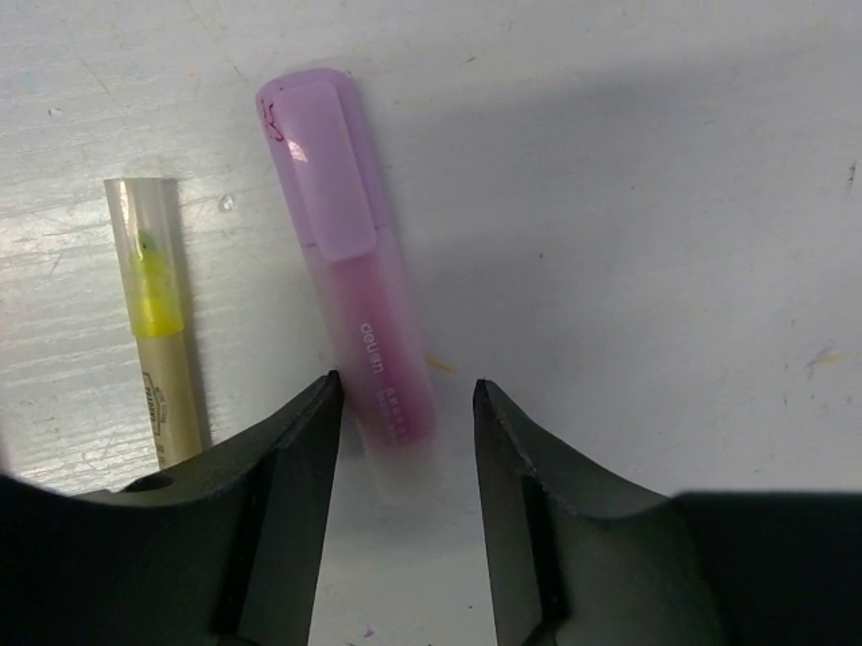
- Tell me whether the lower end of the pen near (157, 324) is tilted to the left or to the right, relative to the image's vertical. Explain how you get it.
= Ends: lower (181, 463); upper (132, 178)
Result: Right.
